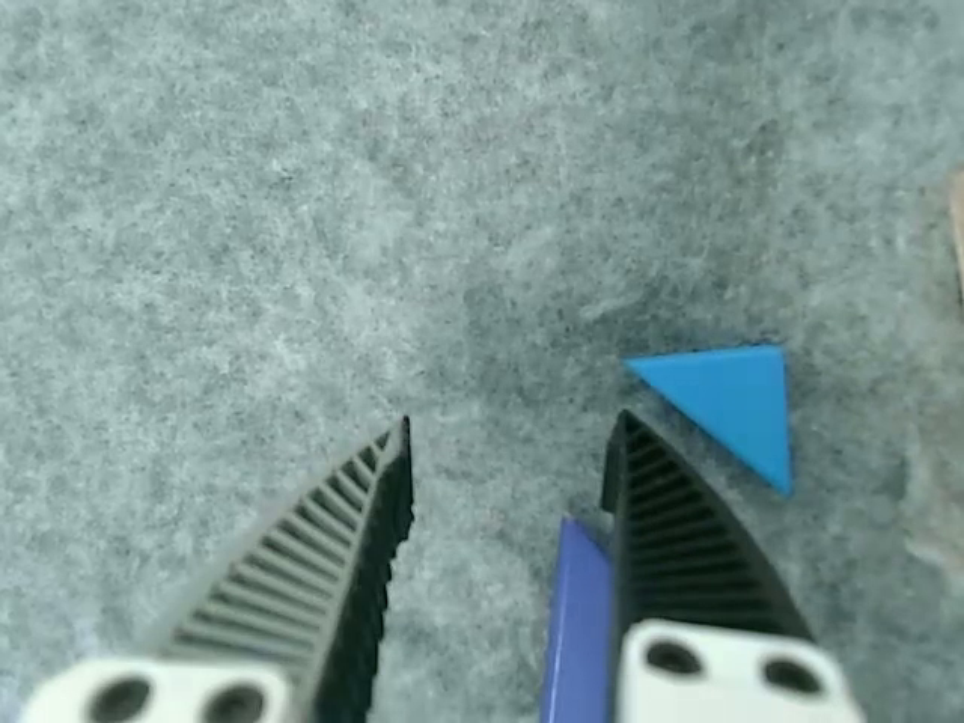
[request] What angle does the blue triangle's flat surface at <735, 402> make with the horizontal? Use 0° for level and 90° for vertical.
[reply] 5°.
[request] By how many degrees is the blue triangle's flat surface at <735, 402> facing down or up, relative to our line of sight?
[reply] Down by 8°.
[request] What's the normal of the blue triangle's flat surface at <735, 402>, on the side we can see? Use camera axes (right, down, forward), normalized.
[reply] x=-0.13, y=0.07, z=-0.99
